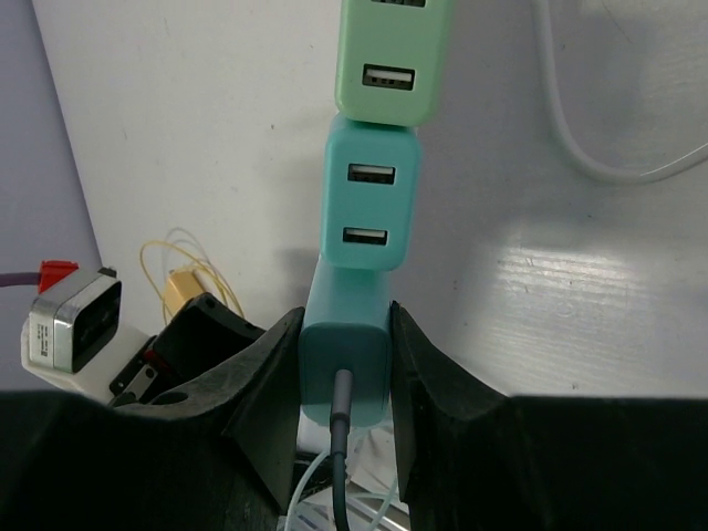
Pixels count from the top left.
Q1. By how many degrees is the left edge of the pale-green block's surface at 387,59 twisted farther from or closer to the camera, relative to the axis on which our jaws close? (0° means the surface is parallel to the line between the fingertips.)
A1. farther from the camera by 2 degrees

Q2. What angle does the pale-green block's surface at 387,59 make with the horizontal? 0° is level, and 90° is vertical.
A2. 40 degrees

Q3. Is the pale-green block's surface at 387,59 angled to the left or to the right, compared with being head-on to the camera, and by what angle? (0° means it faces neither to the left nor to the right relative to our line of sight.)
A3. 0 degrees

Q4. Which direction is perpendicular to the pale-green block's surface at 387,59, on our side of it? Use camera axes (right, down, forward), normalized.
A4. [-0.07, 0.49, -0.87]

